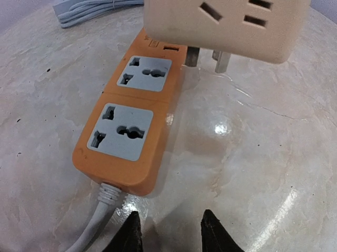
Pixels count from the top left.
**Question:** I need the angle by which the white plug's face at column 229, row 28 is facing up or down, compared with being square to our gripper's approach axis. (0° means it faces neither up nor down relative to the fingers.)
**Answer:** down by 21 deg

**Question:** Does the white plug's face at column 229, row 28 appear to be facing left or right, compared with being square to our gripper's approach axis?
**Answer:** left

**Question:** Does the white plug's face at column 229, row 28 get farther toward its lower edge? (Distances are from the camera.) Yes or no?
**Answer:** yes

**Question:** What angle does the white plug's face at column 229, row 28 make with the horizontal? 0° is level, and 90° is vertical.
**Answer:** 78 deg

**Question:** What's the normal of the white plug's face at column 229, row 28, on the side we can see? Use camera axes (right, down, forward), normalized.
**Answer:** [-0.19, 0.72, -0.67]

